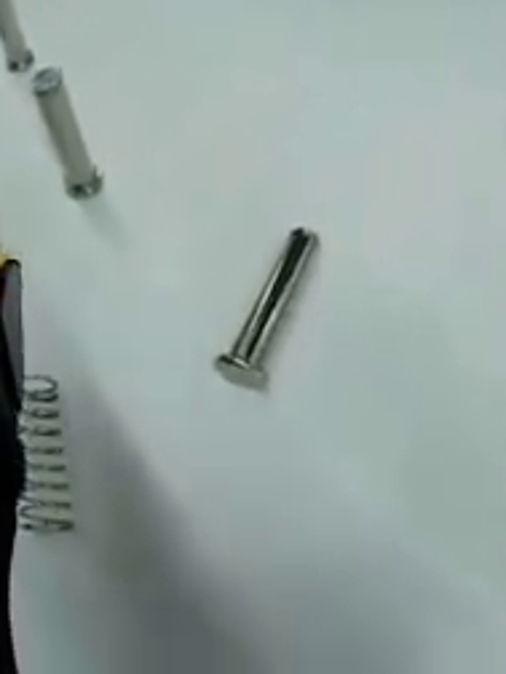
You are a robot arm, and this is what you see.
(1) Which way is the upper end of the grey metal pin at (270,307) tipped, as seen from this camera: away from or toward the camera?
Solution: away
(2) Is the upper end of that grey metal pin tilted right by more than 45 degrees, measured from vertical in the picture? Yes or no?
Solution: no
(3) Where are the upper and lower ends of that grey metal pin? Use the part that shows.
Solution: (305,228) and (233,383)
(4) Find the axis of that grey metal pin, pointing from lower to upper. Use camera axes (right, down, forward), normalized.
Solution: x=0.39, y=-0.87, z=0.30
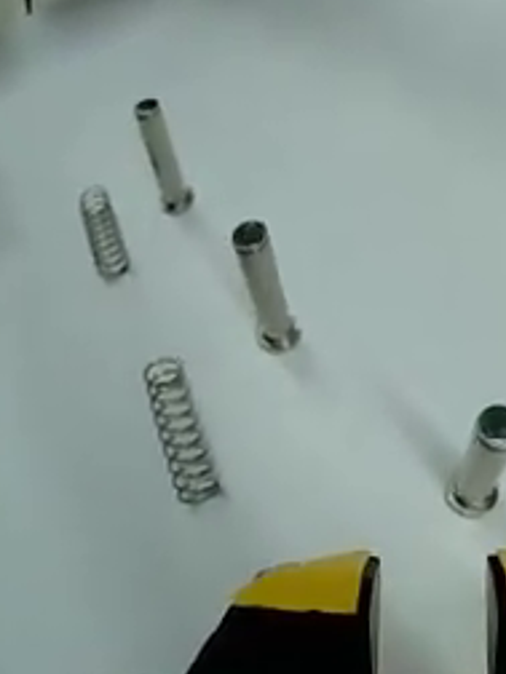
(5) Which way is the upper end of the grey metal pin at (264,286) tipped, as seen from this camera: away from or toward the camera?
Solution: toward
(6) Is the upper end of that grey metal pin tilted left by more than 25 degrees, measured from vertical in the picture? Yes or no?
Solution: no
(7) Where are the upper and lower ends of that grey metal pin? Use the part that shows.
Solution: (246,222) and (284,350)
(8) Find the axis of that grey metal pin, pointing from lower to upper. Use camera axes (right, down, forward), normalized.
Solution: x=-0.22, y=-0.57, z=-0.79
